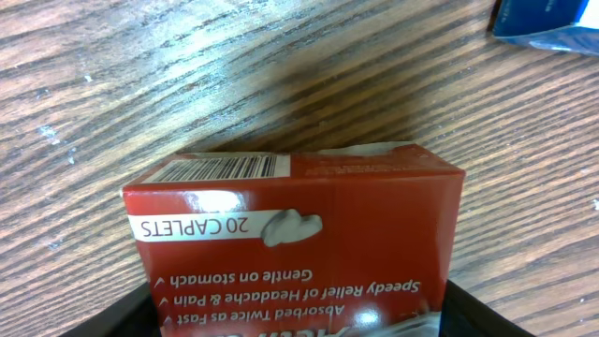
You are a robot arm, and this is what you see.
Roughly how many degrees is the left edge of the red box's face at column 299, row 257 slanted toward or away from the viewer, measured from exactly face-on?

toward the viewer by 3°

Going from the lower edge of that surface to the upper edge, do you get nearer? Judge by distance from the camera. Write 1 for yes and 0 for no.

1

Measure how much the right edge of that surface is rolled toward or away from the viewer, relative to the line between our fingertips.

away from the viewer by 2°

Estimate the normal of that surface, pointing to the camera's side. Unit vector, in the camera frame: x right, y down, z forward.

x=0.04, y=0.28, z=-0.96

